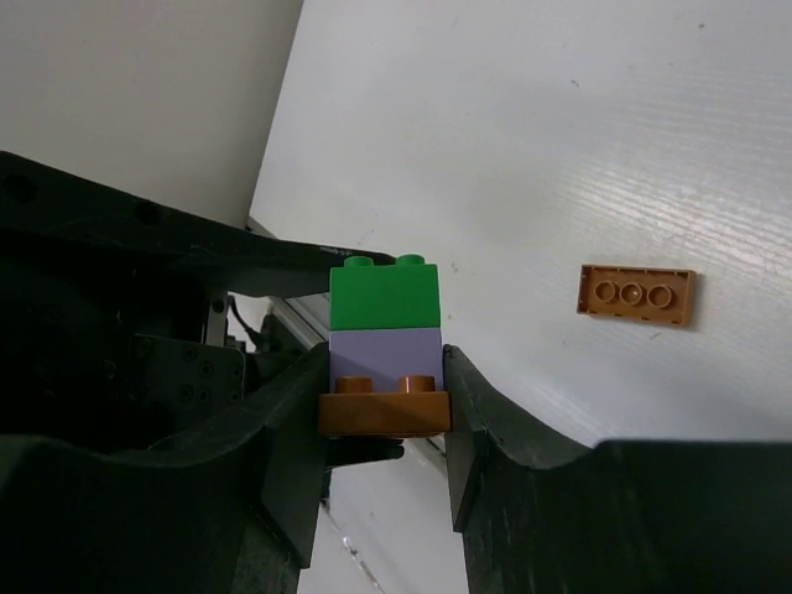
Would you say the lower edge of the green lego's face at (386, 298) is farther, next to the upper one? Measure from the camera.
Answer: nope
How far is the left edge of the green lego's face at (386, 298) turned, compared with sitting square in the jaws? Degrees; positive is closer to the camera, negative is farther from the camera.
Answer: -1
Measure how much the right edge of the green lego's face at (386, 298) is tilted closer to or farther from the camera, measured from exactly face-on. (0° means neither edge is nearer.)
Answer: 3° closer
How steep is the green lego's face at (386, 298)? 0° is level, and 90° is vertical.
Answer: 48°
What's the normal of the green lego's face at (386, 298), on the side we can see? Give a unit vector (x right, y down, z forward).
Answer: [-0.04, -0.35, -0.94]
